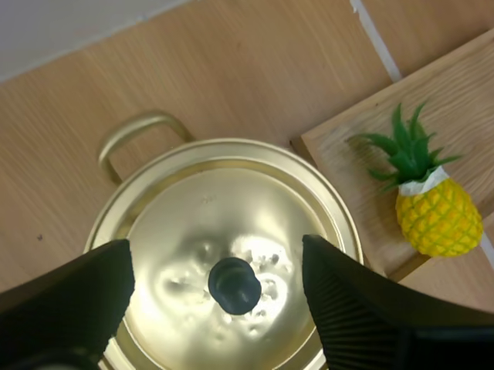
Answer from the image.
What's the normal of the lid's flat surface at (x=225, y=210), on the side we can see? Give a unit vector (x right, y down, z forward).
[0.17, -0.04, -0.98]
